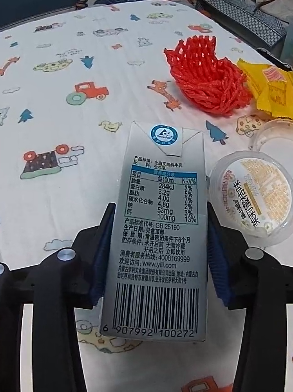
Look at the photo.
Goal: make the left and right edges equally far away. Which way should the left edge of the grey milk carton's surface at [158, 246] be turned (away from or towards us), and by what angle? Turn it away from us by 7 degrees.
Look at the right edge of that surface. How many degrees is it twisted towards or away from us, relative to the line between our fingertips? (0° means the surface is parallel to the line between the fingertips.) Away from us by 5 degrees.
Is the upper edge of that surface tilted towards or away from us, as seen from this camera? Away from us.
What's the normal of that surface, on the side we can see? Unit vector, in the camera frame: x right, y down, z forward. [0.07, -0.43, -0.90]
